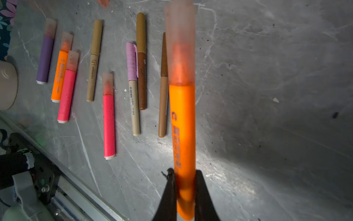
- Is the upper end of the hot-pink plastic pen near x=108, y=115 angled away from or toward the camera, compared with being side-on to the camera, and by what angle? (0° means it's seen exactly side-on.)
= 3° away from the camera
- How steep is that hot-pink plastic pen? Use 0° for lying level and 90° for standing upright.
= 1°
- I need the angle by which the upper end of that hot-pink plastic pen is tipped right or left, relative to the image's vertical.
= 2° left
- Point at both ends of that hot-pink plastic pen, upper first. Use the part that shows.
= x=107, y=72 and x=110, y=159
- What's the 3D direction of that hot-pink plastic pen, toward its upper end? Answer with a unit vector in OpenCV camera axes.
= x=-0.08, y=-1.00, z=0.06
